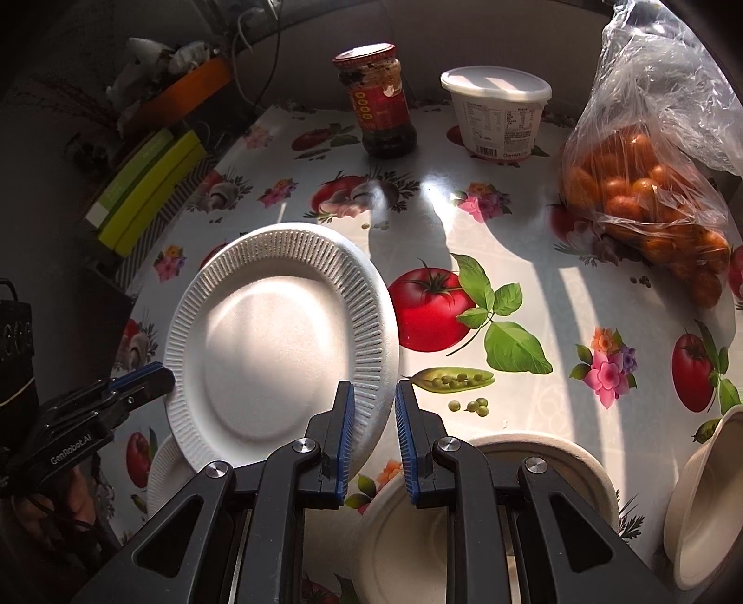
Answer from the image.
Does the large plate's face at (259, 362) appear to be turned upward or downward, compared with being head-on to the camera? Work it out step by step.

Normal (right, down, forward): x=-0.28, y=-0.37, z=-0.88
Result: up

